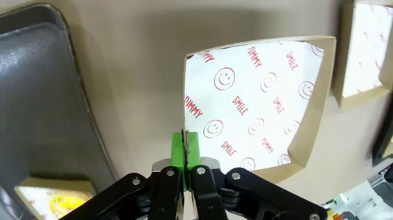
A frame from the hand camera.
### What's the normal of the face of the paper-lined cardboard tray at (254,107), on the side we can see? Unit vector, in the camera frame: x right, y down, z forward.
(0.33, 0.42, -0.84)

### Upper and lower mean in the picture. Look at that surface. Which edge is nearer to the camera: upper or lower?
Upper

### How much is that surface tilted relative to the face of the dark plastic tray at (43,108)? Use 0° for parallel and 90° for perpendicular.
11 degrees

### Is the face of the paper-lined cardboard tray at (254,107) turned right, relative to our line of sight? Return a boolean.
True

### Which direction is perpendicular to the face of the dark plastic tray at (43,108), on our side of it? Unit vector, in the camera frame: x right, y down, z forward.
(0.16, 0.52, -0.84)

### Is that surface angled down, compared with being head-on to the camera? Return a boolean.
True

